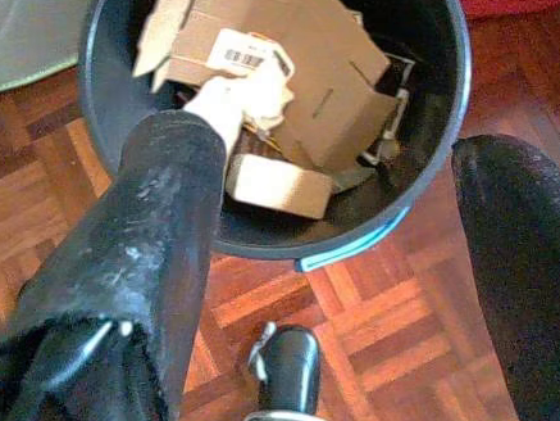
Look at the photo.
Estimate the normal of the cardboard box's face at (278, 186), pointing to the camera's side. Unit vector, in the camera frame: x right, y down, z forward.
[0.07, -0.04, -1.00]
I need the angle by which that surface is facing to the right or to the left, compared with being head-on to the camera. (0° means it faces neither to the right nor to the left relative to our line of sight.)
to the right by 4°
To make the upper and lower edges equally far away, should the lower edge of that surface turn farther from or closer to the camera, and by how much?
turn it farther from the camera by 5°
